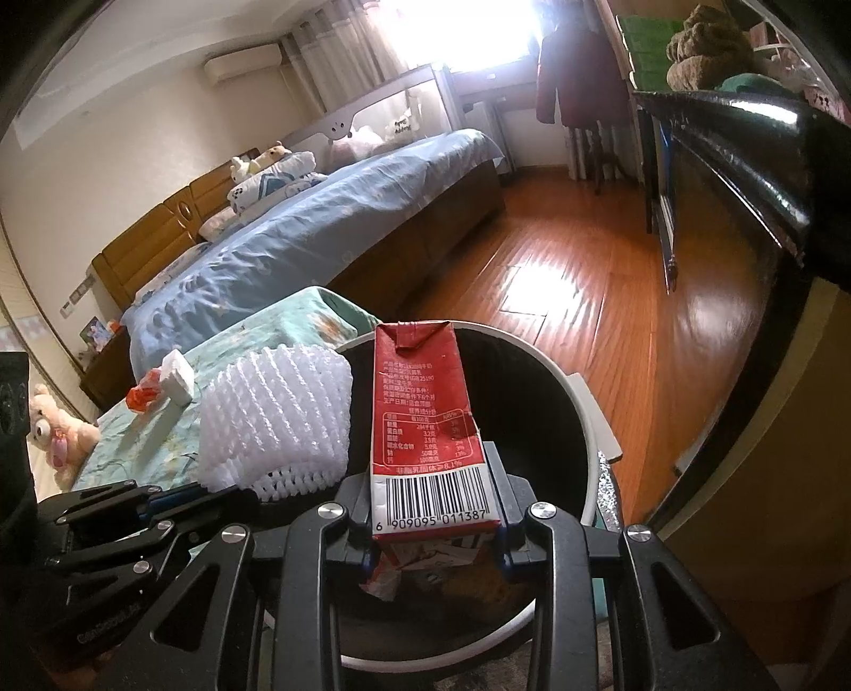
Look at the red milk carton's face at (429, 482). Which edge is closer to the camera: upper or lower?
Lower.
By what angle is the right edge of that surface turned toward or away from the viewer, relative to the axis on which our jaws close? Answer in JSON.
{"direction": "none", "degrees": 0}
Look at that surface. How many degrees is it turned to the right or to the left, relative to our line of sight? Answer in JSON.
{"direction": "none", "degrees": 0}
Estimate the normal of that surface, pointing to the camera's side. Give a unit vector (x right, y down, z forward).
[0.00, -0.78, -0.62]
